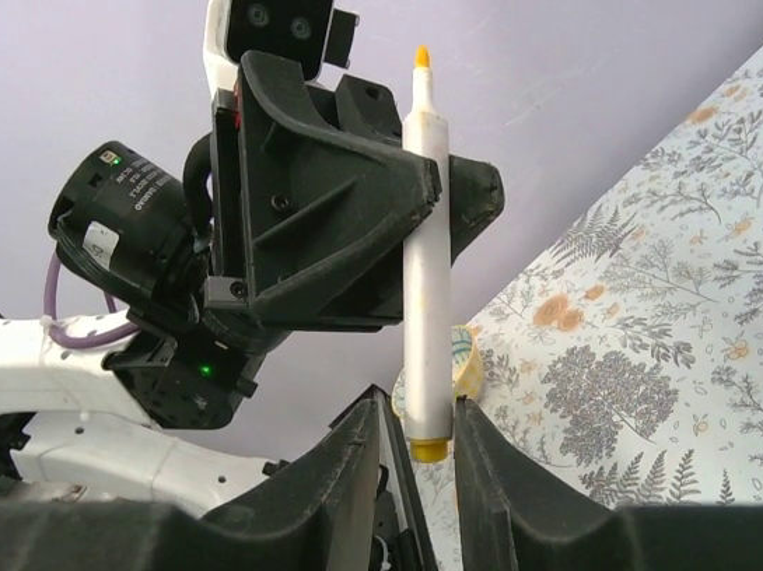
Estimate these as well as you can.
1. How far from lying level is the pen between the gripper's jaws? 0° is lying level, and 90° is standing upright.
37°
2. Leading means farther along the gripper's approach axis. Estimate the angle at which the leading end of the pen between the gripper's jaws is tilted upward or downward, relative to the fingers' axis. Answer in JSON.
{"direction": "up", "degrees": 39}
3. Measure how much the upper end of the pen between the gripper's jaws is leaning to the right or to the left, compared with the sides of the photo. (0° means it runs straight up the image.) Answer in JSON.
{"direction": "none", "degrees": 0}
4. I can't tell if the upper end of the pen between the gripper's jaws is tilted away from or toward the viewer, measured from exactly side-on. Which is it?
away
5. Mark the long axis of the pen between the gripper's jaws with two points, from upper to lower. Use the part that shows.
(x=431, y=46) and (x=428, y=462)
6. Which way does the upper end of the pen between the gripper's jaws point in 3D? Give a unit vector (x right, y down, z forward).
(0.01, -0.99, 0.12)
